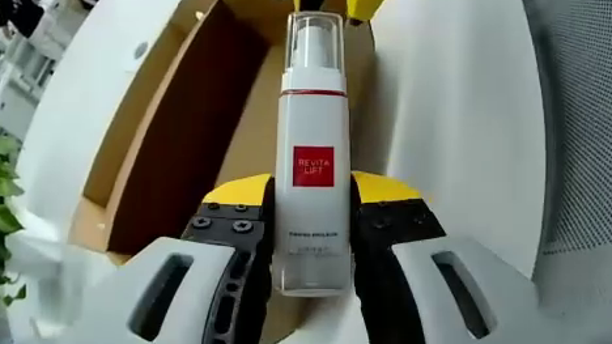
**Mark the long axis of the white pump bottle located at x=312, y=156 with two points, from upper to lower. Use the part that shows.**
x=310, y=13 and x=315, y=296

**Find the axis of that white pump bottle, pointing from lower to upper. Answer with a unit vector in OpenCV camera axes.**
x=-0.01, y=-0.99, z=0.13

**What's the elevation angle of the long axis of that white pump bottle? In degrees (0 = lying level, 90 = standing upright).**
4 degrees

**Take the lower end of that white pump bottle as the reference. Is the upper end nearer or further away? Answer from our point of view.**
further away

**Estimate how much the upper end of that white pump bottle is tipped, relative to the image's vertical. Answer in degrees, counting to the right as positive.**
-1

